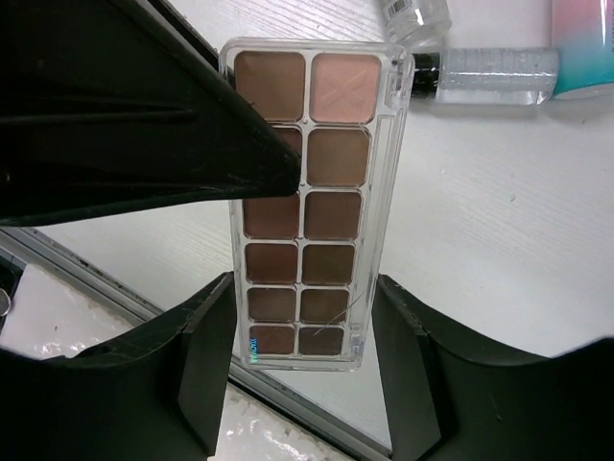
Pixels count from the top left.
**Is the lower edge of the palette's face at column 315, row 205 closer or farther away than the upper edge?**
Farther away.

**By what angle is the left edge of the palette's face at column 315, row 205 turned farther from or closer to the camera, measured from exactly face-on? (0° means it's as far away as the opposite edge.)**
2 degrees closer.

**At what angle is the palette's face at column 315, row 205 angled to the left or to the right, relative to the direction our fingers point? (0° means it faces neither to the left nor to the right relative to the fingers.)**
1 degree right.

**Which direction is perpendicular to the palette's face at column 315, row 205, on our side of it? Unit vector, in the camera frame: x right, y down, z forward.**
(0.01, 0.50, -0.86)

